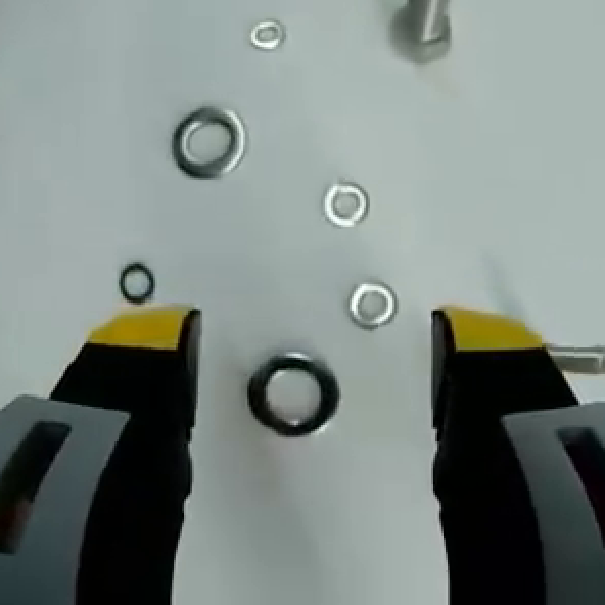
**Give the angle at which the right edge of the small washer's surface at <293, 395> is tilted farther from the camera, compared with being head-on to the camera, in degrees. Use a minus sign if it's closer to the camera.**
-6

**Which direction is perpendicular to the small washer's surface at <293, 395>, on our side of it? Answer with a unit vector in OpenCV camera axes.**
(-0.08, -0.06, -0.99)

